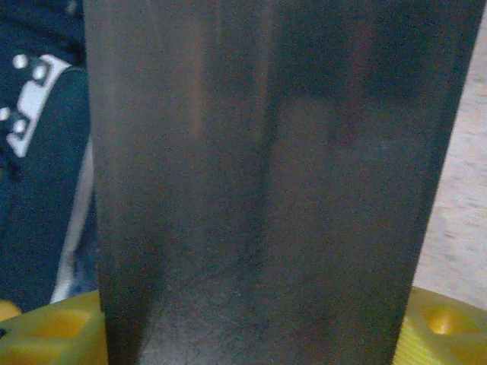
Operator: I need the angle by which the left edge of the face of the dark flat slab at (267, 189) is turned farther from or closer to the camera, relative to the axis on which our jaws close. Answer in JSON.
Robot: {"direction": "farther", "degrees": 1}
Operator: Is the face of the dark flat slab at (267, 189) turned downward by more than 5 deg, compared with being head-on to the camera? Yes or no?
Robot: Yes
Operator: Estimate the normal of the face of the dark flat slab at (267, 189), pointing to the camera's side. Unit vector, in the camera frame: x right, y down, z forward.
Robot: (-0.02, 0.25, -0.97)
